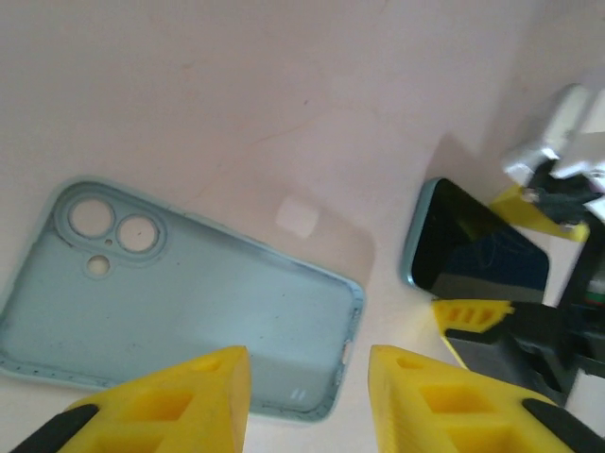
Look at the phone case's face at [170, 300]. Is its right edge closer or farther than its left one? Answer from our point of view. Farther
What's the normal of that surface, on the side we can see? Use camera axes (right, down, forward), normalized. (0.49, -0.06, -0.87)
